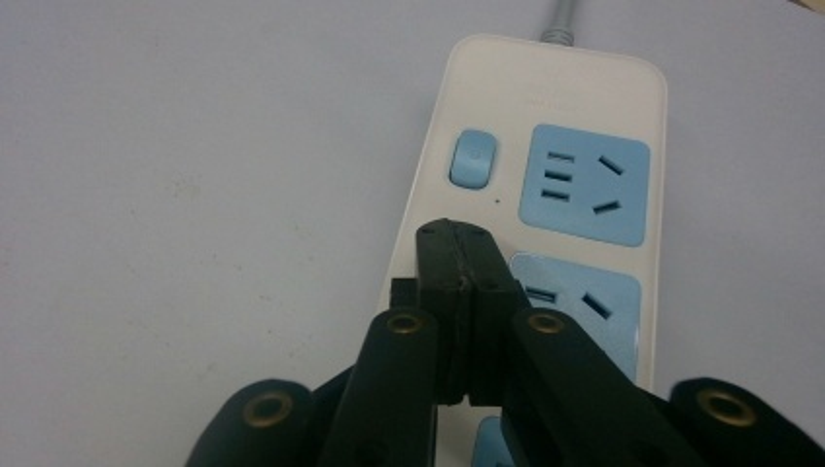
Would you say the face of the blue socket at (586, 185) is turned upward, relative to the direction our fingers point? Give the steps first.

Normal (right, down, forward): (-0.06, -0.36, -0.93)
Fingers: (-0.01, -0.31, 0.95)
Result: yes

